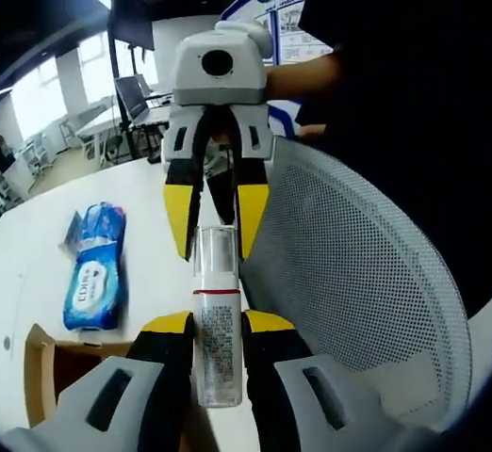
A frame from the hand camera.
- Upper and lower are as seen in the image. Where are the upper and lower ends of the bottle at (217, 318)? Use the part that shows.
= (215, 226) and (220, 407)
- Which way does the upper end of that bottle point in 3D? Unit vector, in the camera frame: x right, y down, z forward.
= [-0.07, -0.95, 0.32]
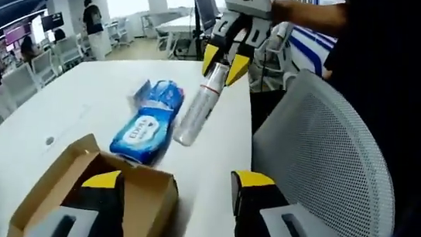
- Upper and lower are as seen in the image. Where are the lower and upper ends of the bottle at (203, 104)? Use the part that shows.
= (181, 143) and (225, 64)
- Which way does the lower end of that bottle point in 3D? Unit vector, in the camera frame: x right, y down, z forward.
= [-0.48, 0.87, -0.08]
